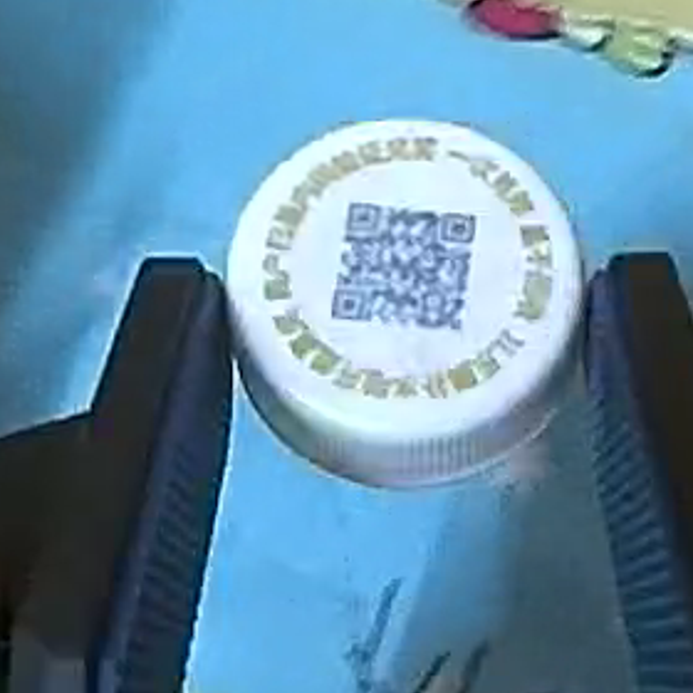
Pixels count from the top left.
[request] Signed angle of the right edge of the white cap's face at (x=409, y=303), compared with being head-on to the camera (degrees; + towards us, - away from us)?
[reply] 3
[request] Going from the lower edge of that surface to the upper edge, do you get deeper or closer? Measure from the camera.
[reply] Deeper
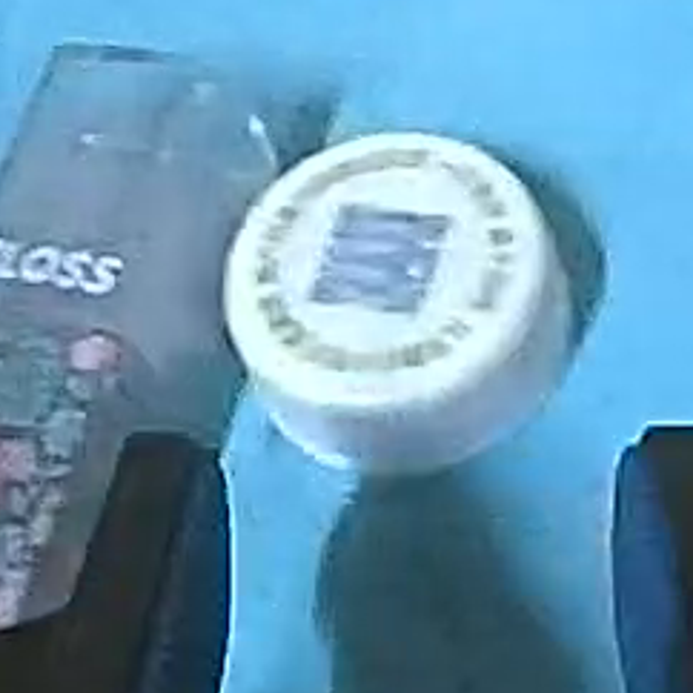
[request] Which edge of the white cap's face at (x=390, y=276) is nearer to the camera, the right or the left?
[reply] Right
